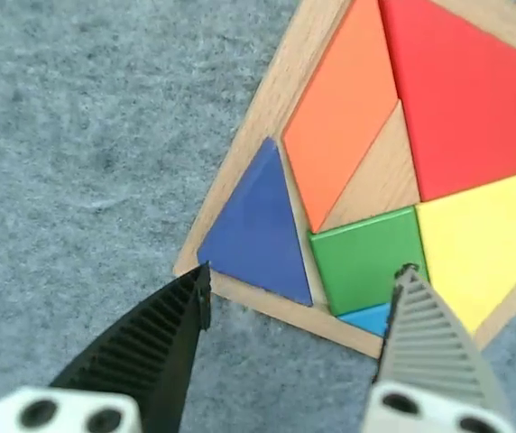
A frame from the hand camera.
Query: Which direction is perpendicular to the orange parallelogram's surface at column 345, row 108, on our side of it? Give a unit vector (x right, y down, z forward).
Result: x=-0.02, y=0.37, z=-0.93
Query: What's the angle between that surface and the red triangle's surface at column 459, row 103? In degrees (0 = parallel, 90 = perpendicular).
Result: 4 deg
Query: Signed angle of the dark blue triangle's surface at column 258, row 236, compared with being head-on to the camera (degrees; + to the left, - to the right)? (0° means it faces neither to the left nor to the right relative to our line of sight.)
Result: -4
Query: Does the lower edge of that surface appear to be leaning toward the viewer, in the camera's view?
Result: No
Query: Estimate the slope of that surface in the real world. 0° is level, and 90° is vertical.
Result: 1 deg
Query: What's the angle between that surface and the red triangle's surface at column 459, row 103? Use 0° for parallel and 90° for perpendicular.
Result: 2 deg
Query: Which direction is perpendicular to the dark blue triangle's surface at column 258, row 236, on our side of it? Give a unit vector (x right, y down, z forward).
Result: x=0.06, y=0.38, z=-0.92
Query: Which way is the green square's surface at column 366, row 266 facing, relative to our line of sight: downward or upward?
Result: Down
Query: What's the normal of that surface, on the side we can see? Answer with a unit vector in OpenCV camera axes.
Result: x=0.02, y=0.41, z=-0.91
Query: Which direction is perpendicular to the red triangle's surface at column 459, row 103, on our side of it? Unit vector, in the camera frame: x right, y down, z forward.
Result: x=0.04, y=0.35, z=-0.94
